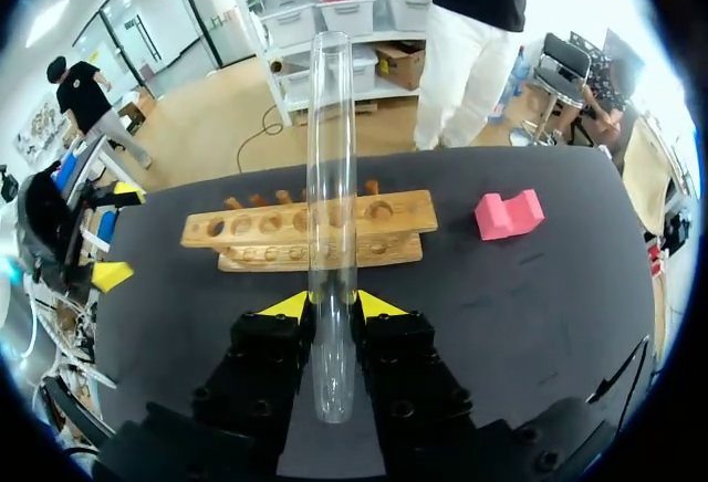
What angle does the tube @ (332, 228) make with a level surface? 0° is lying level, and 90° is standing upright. 25°
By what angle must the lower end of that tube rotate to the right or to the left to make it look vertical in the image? Turn it left by 1°
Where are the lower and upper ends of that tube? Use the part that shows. (338, 422) and (330, 32)
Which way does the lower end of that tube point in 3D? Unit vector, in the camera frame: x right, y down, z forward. [0.02, 1.00, 0.05]
